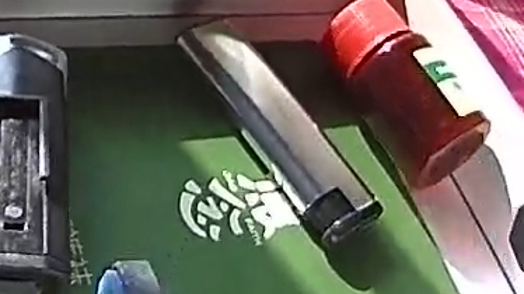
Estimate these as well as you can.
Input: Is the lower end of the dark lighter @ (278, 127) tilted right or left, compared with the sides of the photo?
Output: Right.
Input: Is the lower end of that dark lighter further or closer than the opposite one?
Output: Closer.
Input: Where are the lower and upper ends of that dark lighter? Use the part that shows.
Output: (358, 234) and (194, 22)
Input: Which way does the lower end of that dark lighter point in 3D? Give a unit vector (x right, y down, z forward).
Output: [0.59, 0.75, -0.30]
